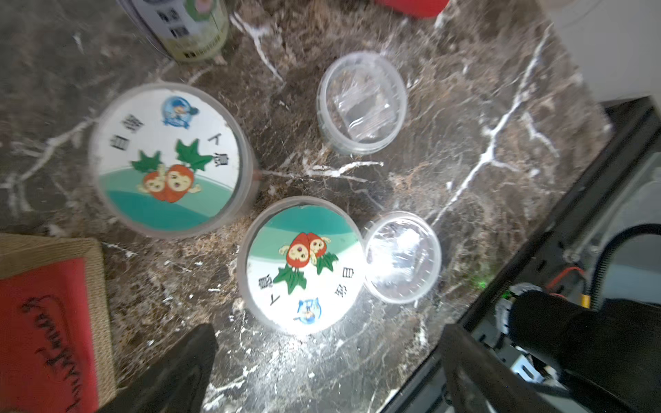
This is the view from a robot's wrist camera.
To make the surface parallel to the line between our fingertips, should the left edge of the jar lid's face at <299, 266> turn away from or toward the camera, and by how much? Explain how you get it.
Normal (right, down, forward): (0.20, 0.05, -0.98)
Line between the fingertips: (1.00, 0.00, 0.01)
Result: turn it away from the camera by 11 degrees
